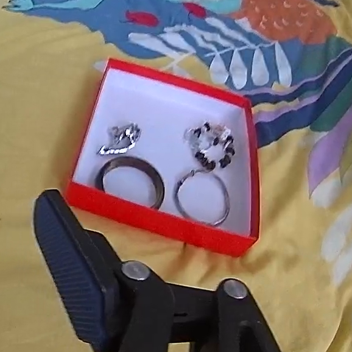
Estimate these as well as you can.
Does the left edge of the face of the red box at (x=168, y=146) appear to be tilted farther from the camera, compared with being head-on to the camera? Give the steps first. Normal (right, down, forward): [0.36, -0.58, -0.73]
Result: no
